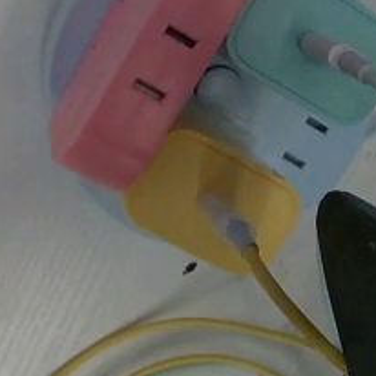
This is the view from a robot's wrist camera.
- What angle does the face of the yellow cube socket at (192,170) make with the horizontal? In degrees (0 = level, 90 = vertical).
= 7 degrees
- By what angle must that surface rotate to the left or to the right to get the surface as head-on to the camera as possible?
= turn it 7 degrees left
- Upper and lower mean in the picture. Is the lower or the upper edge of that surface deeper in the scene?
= lower
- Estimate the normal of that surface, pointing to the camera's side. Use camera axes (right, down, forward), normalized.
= x=0.12, y=0.30, z=-0.95
